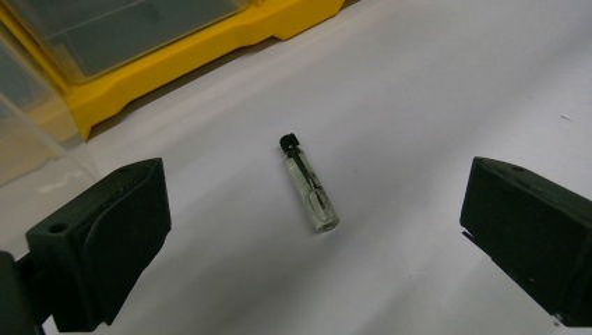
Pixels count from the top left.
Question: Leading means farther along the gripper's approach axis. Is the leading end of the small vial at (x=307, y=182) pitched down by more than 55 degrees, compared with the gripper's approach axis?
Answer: no

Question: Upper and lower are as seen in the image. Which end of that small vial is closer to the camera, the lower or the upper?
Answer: lower

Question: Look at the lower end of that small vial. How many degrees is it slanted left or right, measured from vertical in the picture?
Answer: right by 26 degrees

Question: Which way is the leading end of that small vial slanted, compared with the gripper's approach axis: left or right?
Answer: left

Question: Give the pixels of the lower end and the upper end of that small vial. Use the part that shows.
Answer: (x=330, y=229) and (x=284, y=136)

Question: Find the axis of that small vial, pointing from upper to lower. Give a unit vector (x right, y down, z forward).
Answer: x=0.38, y=0.78, z=-0.50

